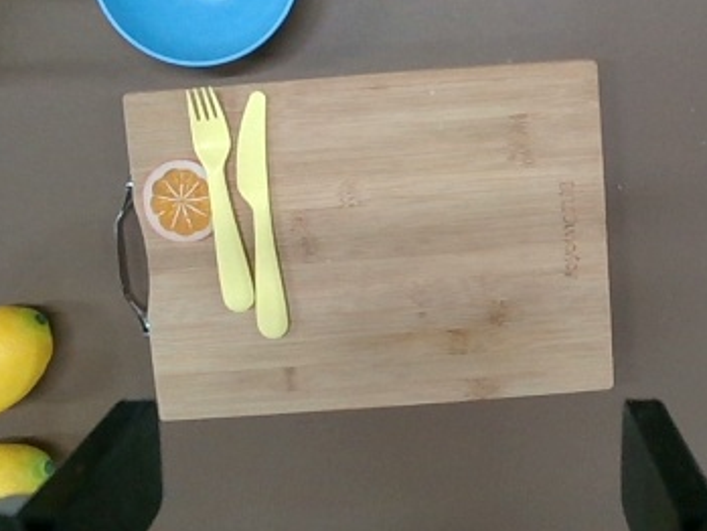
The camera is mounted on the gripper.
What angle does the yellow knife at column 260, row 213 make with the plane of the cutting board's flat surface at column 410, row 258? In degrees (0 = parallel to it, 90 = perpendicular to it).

1°.

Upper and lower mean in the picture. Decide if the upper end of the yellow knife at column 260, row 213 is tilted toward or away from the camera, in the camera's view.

Toward the camera.

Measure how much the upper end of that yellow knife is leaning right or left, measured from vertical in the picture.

7° left.

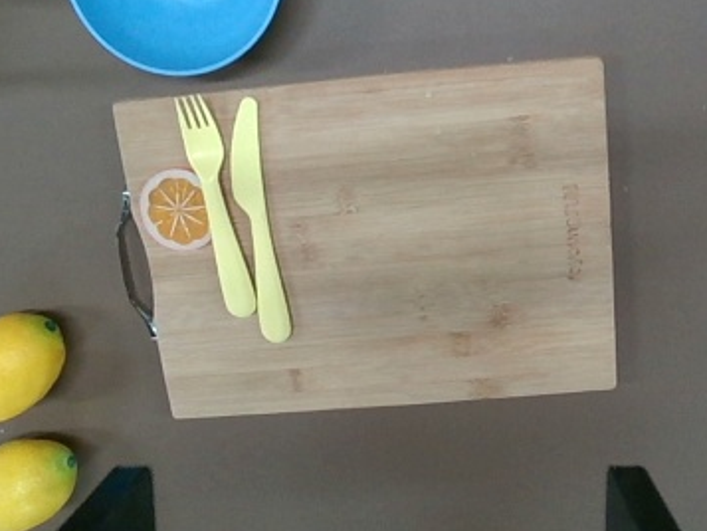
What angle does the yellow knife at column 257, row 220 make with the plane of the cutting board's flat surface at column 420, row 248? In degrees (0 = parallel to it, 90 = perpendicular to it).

1°.

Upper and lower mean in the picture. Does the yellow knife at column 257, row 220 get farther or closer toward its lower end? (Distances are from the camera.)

Farther.

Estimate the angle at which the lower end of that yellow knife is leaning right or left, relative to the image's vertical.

11° right.

